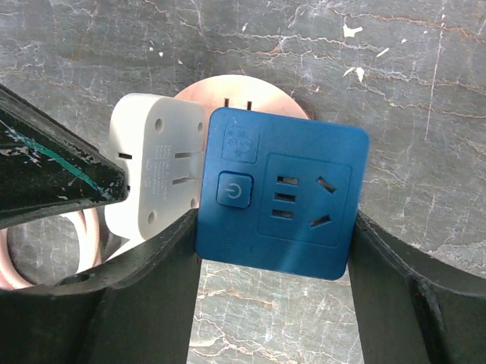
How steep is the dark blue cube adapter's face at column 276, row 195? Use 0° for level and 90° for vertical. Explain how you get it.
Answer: Normal (right, down, forward): x=-0.15, y=0.16, z=-0.98
Up: x=-0.23, y=0.14, z=-0.96
Result: 5 degrees
